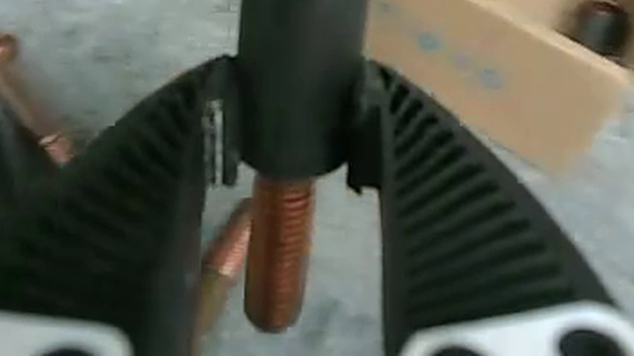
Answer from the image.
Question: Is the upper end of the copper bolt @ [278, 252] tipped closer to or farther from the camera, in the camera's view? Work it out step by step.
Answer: Ends: upper [284, 178]; lower [271, 332]
Axis, lower to upper (right, down, forward): (0.08, -0.82, -0.57)
Result: Closer to the camera

